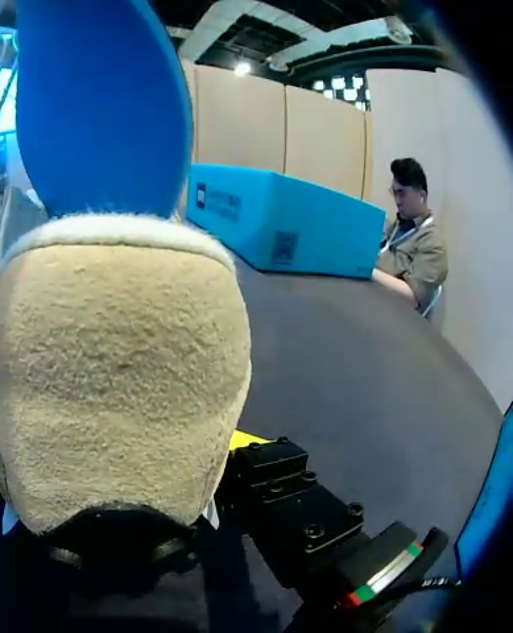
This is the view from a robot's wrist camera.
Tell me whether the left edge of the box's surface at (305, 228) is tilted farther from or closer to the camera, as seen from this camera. closer
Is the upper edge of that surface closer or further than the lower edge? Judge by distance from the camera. closer
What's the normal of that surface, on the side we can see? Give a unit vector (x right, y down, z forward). [0.46, 0.52, -0.72]
